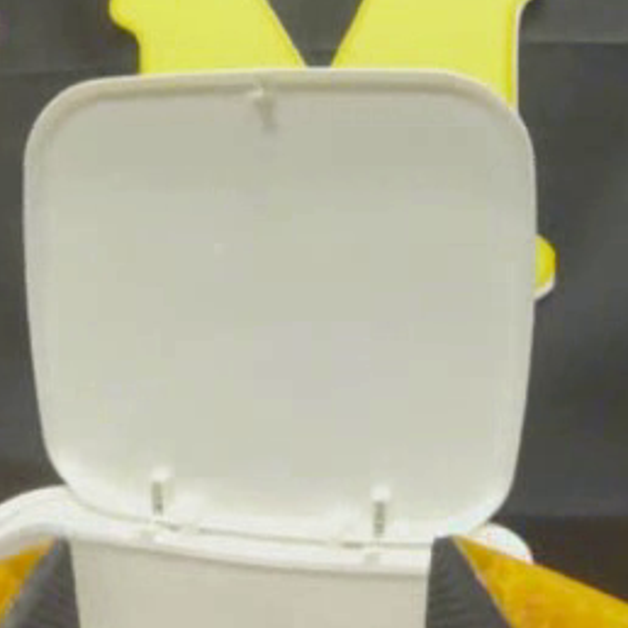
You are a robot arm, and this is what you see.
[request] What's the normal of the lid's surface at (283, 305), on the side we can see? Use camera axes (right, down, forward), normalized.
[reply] x=-0.17, y=0.31, z=-0.94
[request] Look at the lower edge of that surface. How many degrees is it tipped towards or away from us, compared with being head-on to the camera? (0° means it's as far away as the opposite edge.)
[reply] 17° away from us
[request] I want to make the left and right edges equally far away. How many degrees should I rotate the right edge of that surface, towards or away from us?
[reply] turn it 13° away from us
